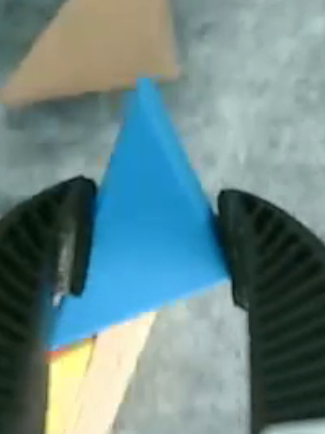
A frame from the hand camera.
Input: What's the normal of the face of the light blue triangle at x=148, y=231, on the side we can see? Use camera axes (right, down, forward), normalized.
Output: (-0.08, 0.21, -0.97)
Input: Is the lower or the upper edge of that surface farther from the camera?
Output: lower
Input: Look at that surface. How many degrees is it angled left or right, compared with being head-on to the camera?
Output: left by 6 degrees
